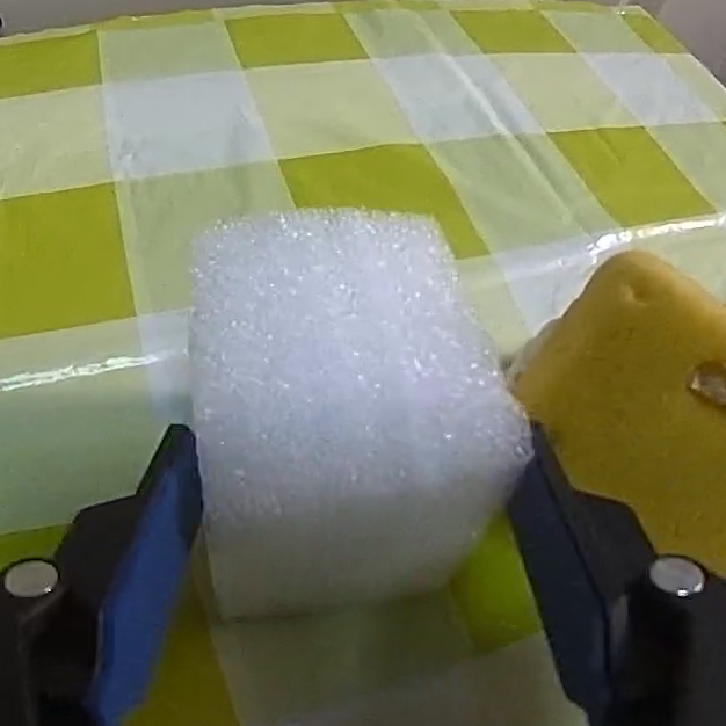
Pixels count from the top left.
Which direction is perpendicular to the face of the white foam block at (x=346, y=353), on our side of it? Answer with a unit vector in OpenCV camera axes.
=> x=0.09, y=-0.57, z=-0.82
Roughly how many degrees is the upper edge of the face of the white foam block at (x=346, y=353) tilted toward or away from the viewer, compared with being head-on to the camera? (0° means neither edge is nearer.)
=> 36 degrees away.
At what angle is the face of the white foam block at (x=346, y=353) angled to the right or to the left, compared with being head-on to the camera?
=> 5 degrees right.
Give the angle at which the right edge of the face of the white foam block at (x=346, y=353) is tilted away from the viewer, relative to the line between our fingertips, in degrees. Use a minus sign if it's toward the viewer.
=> 4
